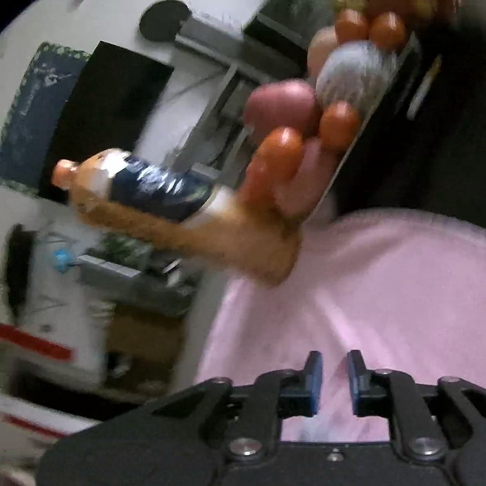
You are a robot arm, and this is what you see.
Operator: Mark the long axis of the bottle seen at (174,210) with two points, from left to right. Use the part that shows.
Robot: (55,165) and (296,259)
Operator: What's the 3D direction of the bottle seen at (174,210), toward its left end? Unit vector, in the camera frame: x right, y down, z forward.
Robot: [-0.89, -0.35, -0.29]
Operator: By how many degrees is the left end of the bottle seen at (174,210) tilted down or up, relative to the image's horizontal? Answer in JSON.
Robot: {"direction": "up", "degrees": 21}
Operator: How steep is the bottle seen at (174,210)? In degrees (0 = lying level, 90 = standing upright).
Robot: 89°
